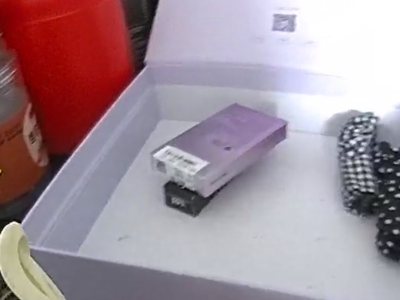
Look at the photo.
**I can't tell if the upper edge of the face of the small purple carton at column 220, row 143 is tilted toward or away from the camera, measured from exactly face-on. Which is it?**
Away

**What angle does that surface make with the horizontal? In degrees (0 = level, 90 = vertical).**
1°

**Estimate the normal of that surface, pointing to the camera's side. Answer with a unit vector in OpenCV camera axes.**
(-0.08, -0.83, -0.56)

